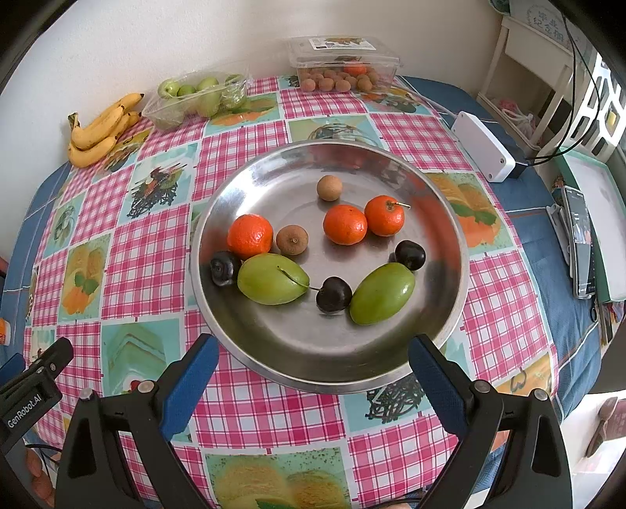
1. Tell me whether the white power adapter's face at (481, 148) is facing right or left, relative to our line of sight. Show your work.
Normal (right, down, forward): [-0.97, 0.14, -0.20]
Result: Left.
